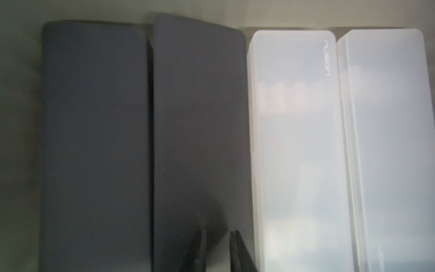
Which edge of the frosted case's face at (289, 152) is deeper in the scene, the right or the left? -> The right edge
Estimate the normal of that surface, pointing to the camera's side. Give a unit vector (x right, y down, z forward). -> [0.13, -0.14, -0.98]
